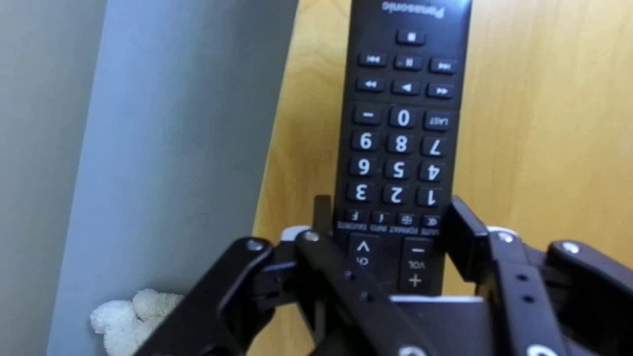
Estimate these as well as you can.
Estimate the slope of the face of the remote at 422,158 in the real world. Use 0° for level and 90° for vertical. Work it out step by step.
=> Normal (right, down, forward): [0.04, 0.00, -1.00]
Up: [0.09, 0.11, -0.99]
Result: 7°
